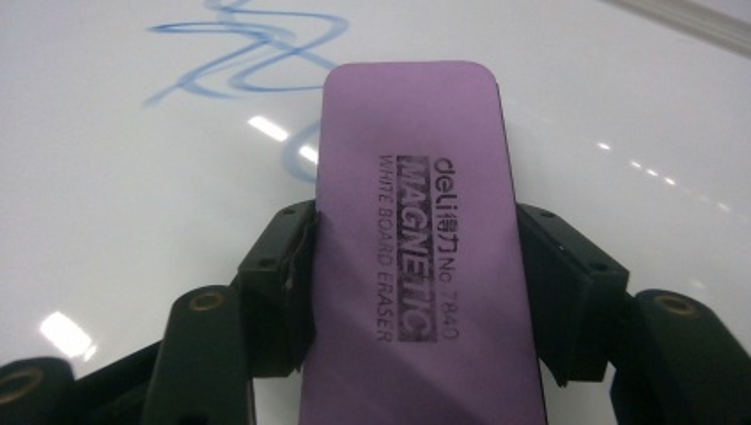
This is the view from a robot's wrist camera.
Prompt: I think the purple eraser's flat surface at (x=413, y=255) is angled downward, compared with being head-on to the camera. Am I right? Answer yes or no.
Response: No.

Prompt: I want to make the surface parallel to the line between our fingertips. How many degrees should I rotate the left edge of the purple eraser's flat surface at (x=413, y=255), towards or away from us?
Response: Turn it 4° towards us.

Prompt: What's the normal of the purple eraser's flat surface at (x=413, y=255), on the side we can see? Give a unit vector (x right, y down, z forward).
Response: [-0.05, -0.37, -0.93]

